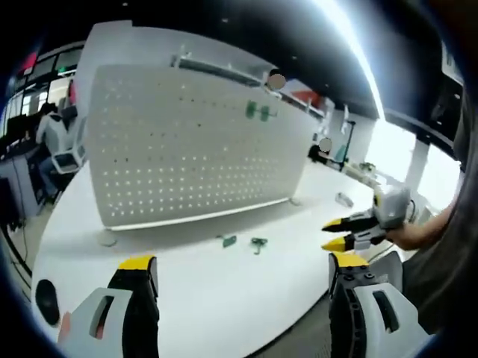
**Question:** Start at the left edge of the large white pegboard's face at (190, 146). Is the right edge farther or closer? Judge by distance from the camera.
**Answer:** farther

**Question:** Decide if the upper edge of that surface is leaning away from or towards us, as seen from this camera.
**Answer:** towards us

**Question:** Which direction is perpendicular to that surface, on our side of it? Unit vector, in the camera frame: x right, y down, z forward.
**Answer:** (0.55, 0.42, -0.72)

